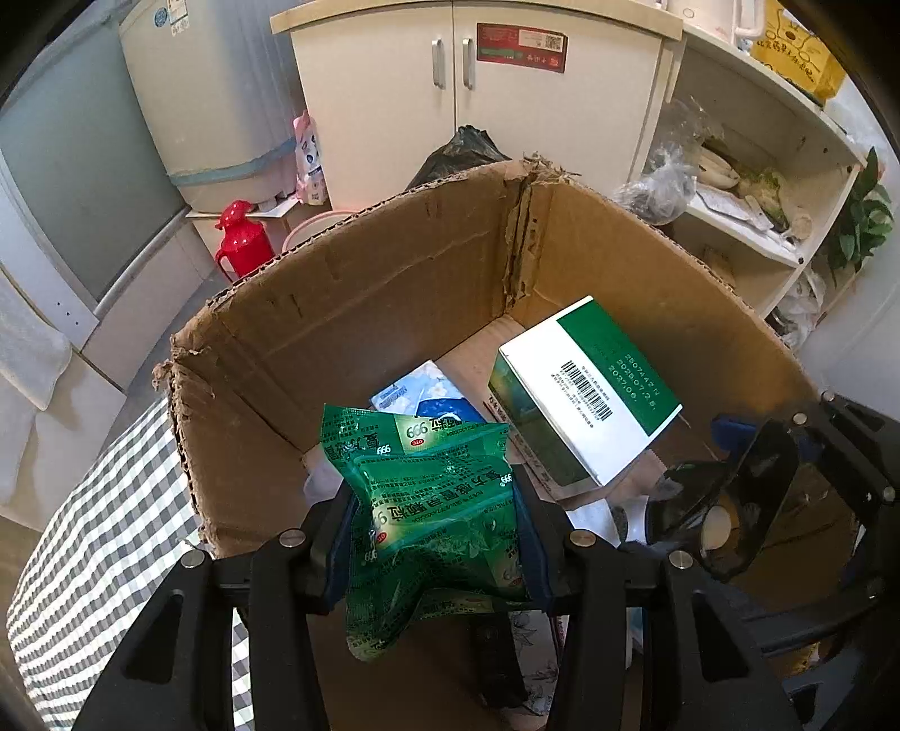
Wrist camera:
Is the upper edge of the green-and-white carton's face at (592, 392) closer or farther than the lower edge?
farther
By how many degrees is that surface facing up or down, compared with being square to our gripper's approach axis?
up by 40 degrees
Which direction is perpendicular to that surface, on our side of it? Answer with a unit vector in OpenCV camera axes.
(-0.01, -0.47, -0.88)
